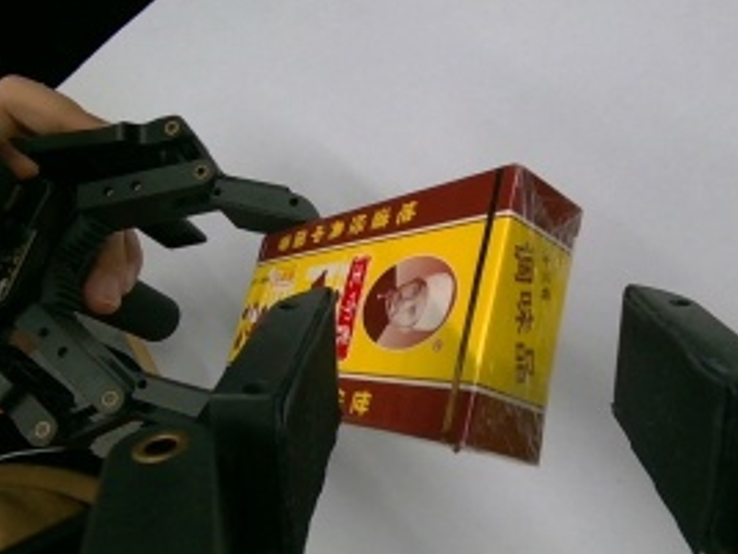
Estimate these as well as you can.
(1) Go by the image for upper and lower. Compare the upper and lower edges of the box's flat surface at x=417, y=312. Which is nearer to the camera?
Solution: the lower edge
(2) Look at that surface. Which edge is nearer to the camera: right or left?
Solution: the right edge
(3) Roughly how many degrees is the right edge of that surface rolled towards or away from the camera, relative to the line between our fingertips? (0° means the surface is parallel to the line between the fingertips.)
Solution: towards the camera by 44°
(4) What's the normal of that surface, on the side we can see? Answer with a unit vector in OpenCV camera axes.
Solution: x=-0.75, y=-0.36, z=-0.55
